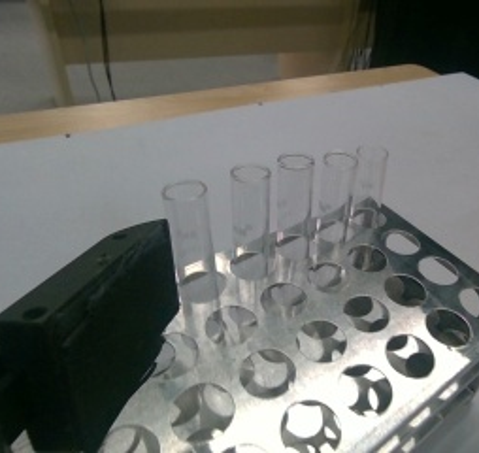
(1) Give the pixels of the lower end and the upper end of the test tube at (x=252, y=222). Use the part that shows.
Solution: (x=251, y=278) and (x=253, y=165)
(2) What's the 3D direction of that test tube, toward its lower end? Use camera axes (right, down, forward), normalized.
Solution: (0.00, 0.82, 0.57)
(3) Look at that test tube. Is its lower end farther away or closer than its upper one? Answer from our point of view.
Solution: Farther away
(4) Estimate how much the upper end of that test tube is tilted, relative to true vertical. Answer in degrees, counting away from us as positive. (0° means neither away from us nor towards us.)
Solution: 5
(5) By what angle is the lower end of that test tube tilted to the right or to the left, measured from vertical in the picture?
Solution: 1° left
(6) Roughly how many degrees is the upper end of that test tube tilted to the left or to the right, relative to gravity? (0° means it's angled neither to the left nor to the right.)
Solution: 1° left
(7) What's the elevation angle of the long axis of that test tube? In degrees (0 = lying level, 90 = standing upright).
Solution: 85°
